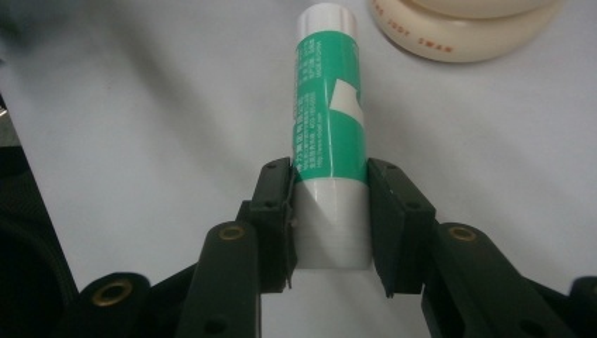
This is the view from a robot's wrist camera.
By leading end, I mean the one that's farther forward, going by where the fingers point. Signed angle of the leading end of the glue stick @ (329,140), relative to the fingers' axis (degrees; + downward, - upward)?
-53

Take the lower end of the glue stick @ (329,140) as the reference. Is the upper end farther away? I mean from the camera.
yes

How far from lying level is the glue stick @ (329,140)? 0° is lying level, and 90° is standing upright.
2°

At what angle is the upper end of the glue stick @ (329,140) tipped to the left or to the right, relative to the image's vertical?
to the left by 3°

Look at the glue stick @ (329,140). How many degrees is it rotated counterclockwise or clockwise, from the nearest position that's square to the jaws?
counterclockwise by 1°

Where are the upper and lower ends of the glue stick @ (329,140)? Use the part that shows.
(322,3) and (336,268)

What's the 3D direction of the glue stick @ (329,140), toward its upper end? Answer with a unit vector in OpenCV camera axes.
x=-0.01, y=-0.94, z=0.33

